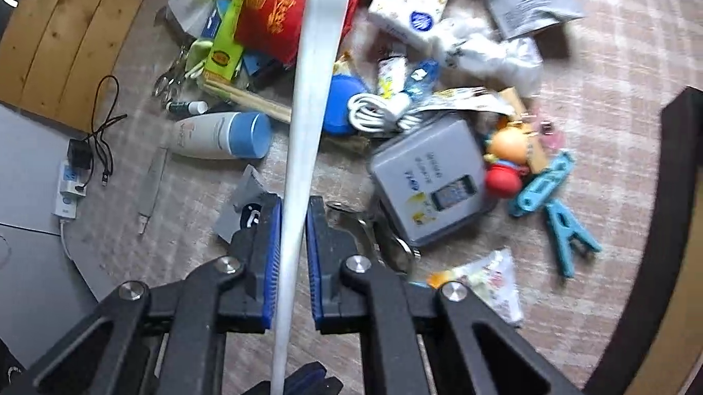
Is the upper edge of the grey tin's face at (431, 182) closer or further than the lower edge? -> Closer
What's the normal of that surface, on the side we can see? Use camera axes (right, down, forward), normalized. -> (-0.18, 0.35, -0.92)
